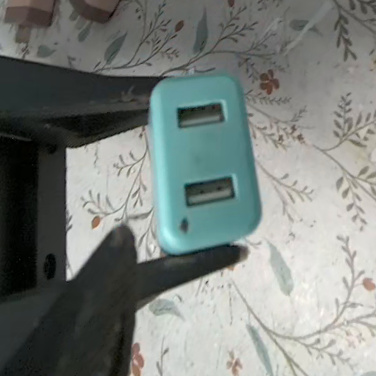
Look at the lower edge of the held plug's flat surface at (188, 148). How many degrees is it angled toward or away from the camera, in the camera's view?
Toward by 7°.
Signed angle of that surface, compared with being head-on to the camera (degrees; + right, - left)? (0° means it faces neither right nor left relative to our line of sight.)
6
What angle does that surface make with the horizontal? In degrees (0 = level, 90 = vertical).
49°.
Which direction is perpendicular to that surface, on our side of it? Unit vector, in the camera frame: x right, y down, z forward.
[0.10, -0.06, -0.99]
